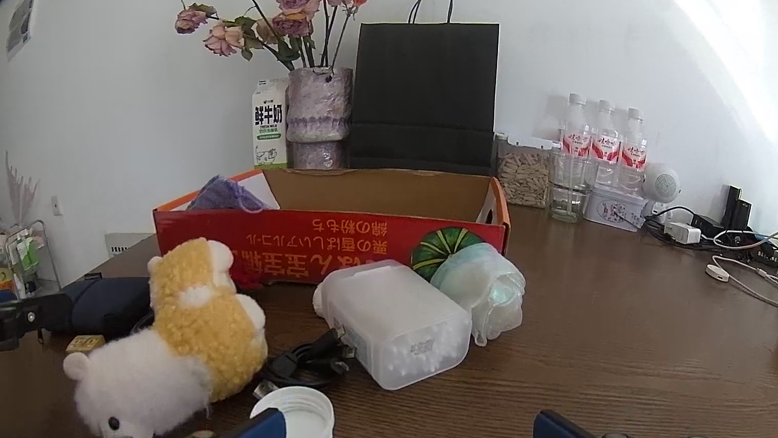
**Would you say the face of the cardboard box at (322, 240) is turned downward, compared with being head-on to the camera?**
Yes.

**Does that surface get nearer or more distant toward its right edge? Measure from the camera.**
Nearer.

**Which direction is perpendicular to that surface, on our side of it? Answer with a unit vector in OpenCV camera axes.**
x=-0.21, y=0.31, z=-0.93

